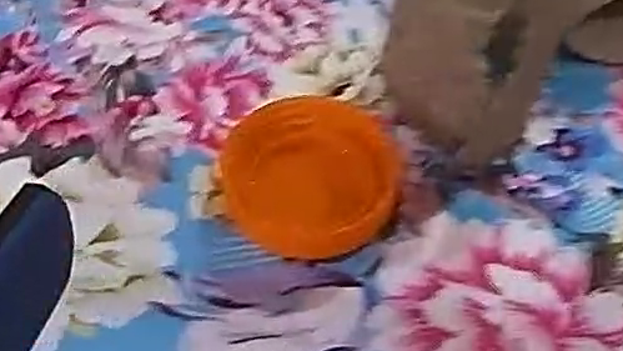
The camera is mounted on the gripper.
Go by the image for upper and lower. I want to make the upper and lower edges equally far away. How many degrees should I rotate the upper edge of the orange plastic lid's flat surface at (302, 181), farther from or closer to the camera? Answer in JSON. {"turn": "closer", "degrees": 26}
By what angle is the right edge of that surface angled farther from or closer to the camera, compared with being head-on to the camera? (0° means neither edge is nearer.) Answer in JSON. {"direction": "farther", "degrees": 4}
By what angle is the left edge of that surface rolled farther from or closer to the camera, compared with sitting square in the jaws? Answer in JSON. {"direction": "closer", "degrees": 8}
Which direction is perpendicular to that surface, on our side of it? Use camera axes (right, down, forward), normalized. x=0.07, y=-0.45, z=-0.89
